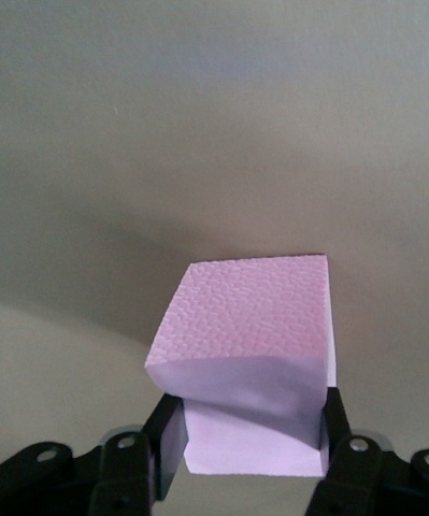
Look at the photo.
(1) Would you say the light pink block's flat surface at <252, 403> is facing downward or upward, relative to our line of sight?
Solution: Down
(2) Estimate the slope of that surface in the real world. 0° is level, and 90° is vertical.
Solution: 1°
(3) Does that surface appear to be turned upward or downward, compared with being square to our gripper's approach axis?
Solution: Down
